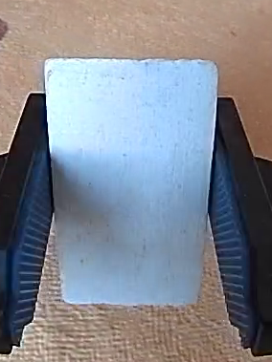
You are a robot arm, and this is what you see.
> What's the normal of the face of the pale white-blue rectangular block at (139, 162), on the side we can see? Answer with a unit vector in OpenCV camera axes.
x=0.02, y=0.58, z=-0.82
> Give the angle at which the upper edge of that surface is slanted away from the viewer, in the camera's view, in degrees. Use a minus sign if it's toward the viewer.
-33
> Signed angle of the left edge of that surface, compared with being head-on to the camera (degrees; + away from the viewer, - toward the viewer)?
-2
